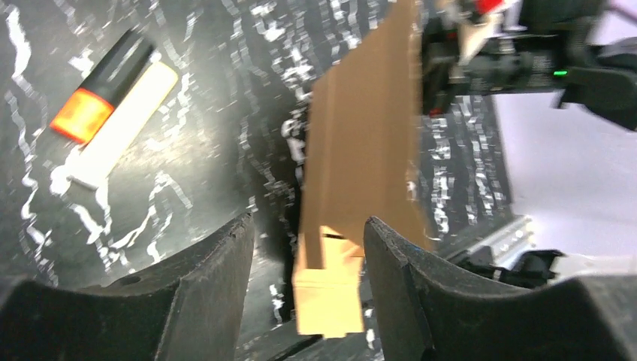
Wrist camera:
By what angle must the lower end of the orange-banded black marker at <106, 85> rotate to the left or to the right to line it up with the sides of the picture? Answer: turn it 37 degrees to the right
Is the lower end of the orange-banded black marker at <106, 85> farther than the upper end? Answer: no
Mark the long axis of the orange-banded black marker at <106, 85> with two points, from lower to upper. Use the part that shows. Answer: <68, 136> and <143, 36>
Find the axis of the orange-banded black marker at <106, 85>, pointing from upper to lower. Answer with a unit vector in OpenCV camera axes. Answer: x=-0.31, y=0.86, z=-0.40
